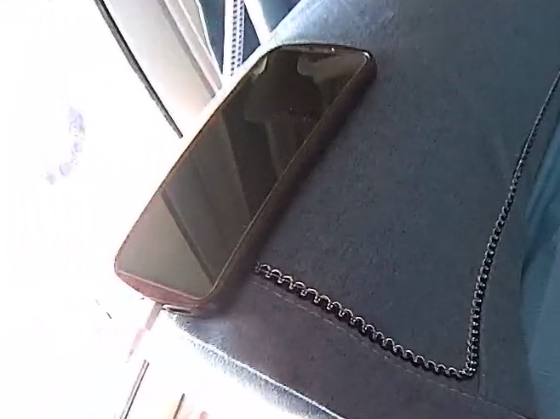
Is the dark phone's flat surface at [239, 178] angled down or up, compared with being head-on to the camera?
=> up
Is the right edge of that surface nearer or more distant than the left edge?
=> nearer
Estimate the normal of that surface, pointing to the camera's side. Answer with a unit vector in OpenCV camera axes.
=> [-0.34, -0.63, -0.70]
